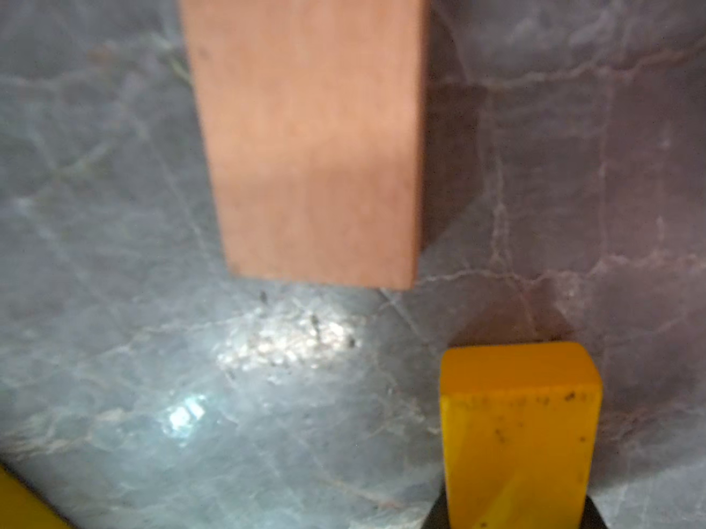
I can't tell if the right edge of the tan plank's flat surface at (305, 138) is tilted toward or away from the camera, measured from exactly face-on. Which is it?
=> Toward the camera
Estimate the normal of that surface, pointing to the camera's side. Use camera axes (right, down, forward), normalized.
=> (-0.24, 0.31, -0.92)
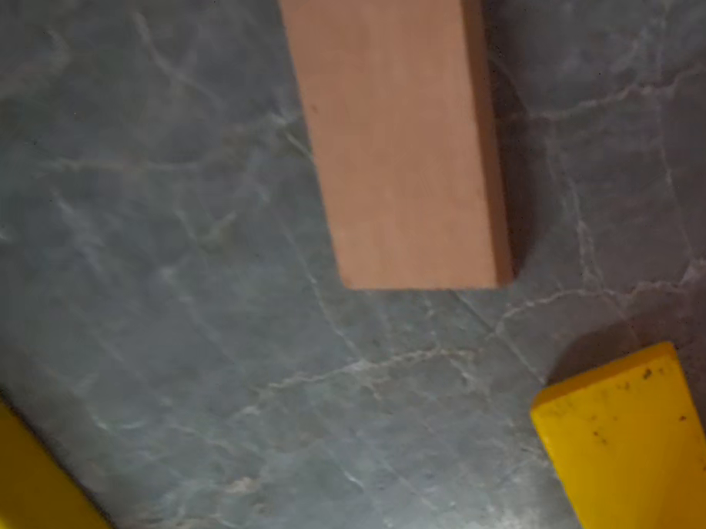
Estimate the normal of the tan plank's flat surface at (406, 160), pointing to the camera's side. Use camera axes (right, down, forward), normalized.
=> (-0.44, 0.04, -0.90)
